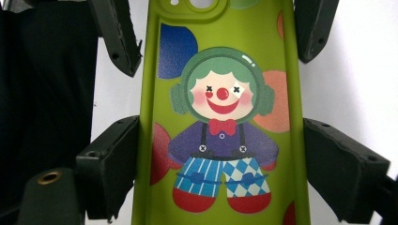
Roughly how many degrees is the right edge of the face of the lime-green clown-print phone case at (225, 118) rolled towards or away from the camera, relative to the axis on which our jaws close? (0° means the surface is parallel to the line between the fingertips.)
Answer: Towards the camera by 2 degrees.
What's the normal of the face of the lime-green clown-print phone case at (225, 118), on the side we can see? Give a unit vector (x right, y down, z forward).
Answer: [-0.02, -0.16, -0.99]
